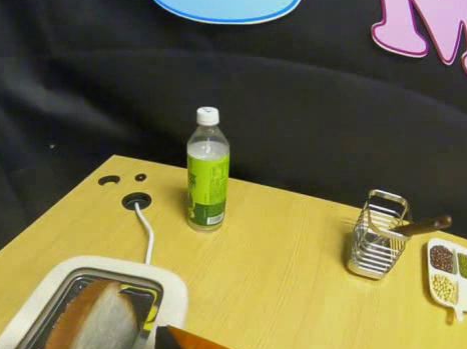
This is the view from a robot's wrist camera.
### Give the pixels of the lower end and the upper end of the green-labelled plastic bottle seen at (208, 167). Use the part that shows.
(207, 228) and (206, 107)

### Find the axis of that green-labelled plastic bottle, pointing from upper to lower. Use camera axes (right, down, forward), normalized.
[-0.04, 0.93, 0.37]

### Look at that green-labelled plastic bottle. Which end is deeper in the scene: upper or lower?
Lower.

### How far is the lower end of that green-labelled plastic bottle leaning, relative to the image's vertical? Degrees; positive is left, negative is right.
0

